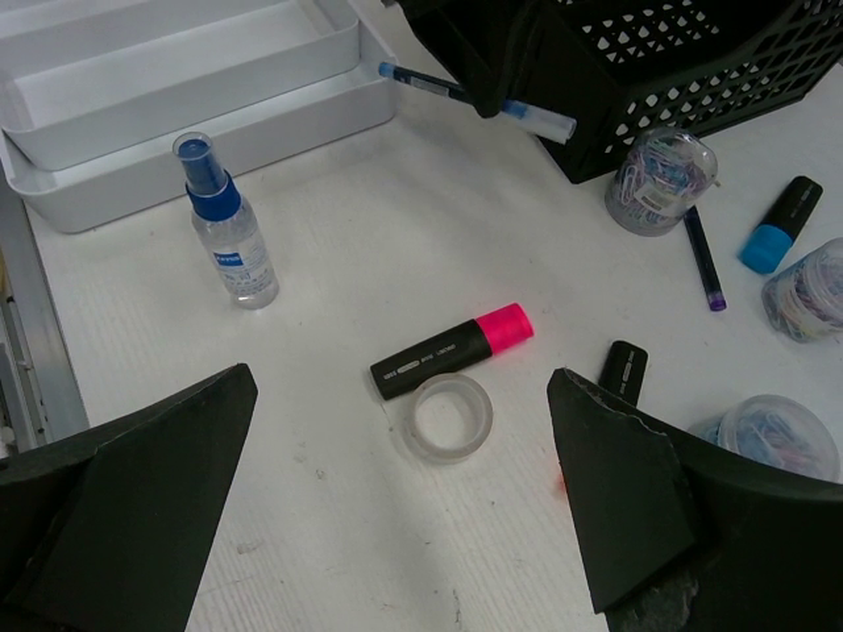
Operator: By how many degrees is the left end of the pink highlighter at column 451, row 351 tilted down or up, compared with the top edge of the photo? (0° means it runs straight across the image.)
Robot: 23° down.
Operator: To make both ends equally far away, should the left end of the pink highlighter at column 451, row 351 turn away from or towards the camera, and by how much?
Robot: Turn it 15° away from the camera.
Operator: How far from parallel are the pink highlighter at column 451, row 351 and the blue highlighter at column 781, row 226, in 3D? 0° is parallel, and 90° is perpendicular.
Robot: 24°.
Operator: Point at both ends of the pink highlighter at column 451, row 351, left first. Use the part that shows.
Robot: column 374, row 383 and column 528, row 317
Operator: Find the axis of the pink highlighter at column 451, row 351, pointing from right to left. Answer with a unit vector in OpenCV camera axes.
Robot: x=-0.90, y=0.37, z=-0.22
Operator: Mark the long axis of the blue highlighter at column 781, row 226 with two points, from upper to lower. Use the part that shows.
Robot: column 813, row 179 and column 752, row 270
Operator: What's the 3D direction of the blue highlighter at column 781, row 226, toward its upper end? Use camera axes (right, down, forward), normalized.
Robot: x=0.66, y=-0.65, z=0.38
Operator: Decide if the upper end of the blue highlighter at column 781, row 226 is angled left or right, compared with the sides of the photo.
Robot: Right.
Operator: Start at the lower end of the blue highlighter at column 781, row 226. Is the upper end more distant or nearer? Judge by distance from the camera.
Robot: More distant.
